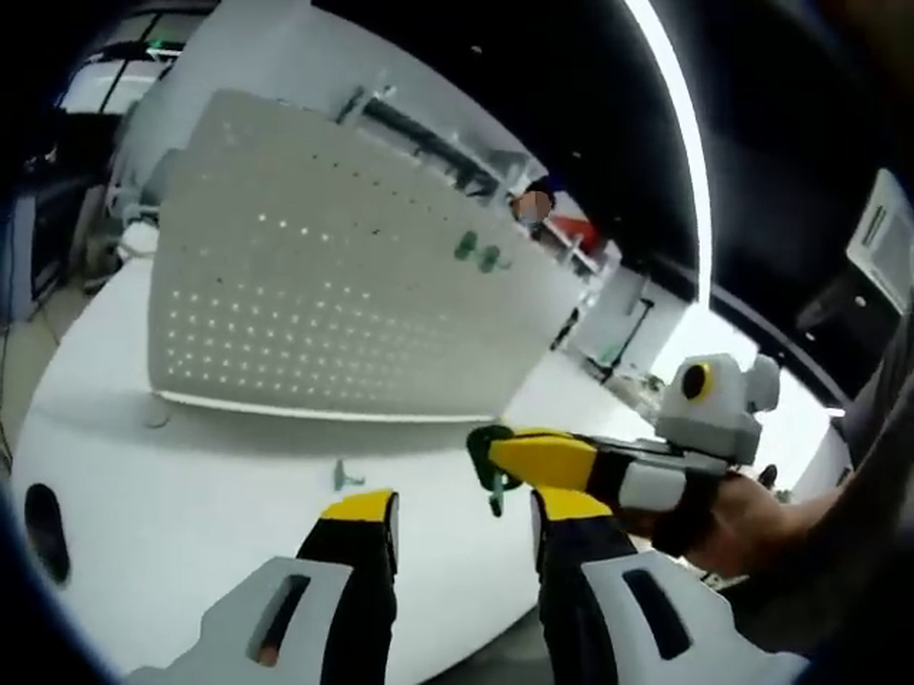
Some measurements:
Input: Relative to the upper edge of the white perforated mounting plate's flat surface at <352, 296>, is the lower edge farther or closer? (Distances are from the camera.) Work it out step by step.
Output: Normal (right, down, forward): [0.52, 0.53, -0.67]
Result: farther
